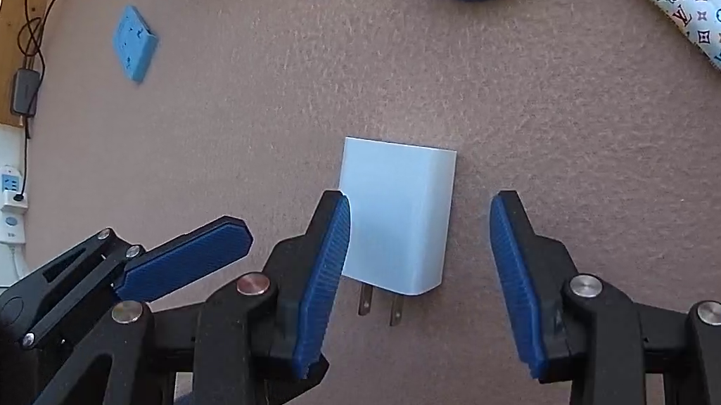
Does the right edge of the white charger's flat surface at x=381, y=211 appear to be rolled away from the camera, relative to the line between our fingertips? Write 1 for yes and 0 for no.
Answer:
0
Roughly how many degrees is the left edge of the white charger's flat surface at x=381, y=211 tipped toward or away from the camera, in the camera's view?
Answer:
away from the camera by 30°
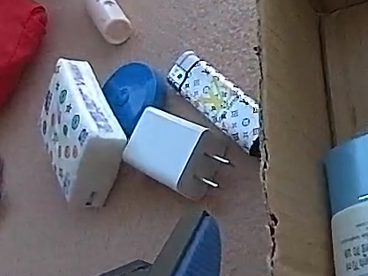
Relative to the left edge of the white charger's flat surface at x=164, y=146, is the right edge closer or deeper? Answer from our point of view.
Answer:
closer
